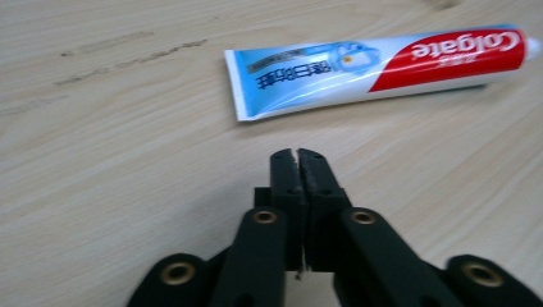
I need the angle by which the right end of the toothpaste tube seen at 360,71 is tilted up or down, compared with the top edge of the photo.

7° up

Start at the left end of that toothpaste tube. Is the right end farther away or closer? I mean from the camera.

farther away

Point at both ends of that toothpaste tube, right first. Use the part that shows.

539,47 and 230,88

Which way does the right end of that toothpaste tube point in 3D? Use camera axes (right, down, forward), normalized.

(0.98, -0.16, 0.10)

